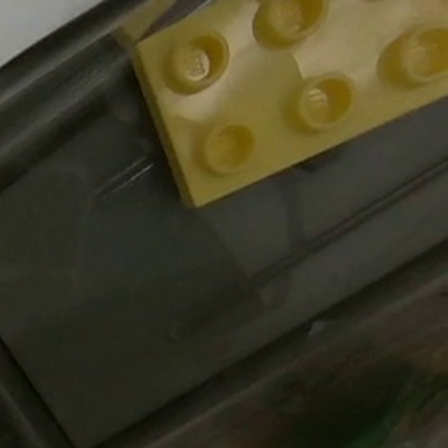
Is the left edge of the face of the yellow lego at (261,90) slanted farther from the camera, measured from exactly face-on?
No
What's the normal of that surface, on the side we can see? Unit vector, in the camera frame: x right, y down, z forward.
[0.24, 0.02, -0.97]
